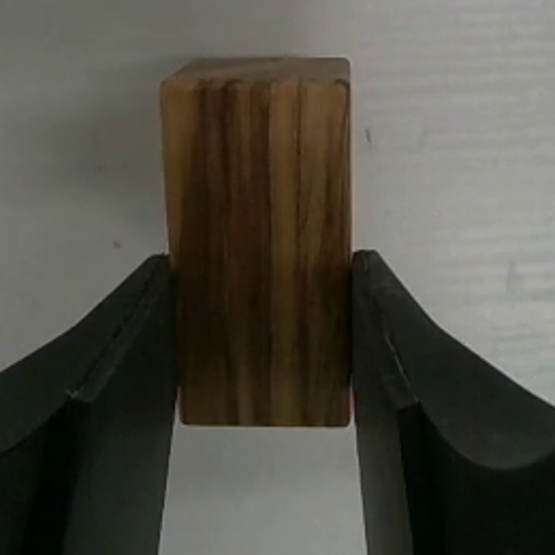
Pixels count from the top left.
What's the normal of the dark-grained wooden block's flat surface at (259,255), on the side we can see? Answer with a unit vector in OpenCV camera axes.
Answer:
(-0.04, 0.31, -0.95)
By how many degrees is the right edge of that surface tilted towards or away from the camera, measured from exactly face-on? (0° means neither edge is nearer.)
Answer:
towards the camera by 3 deg
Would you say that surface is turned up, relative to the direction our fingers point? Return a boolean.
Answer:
true
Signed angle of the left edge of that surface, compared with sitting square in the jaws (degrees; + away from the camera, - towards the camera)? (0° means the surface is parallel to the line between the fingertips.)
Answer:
1
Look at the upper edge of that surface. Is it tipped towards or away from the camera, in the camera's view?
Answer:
towards the camera
